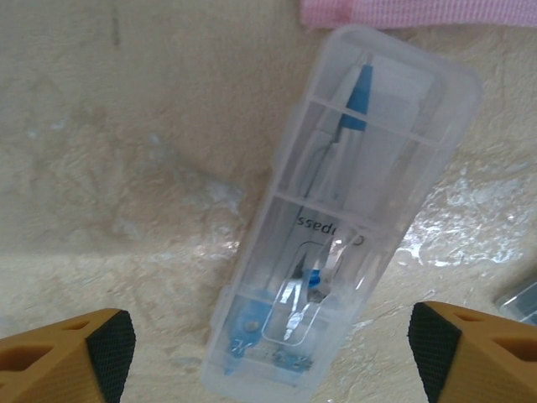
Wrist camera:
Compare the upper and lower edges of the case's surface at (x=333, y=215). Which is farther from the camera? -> the lower edge
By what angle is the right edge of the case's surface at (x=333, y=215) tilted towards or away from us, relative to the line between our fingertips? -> towards us by 1°
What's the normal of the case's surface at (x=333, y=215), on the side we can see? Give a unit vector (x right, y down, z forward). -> (-0.01, 0.36, -0.93)
